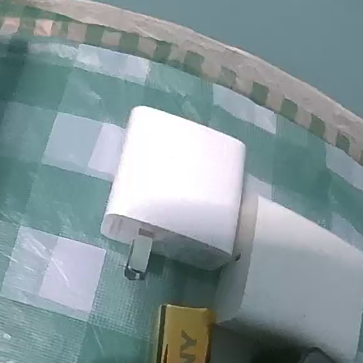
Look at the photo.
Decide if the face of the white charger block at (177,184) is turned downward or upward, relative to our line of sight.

Up

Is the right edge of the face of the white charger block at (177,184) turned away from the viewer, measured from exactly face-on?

Yes

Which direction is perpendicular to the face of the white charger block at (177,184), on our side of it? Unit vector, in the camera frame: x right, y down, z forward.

(0.29, -0.44, -0.85)

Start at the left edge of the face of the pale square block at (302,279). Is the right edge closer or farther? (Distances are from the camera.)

Farther

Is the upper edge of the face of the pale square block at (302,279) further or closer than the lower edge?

Further

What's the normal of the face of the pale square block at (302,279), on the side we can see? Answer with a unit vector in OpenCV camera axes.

(0.29, -0.46, -0.84)

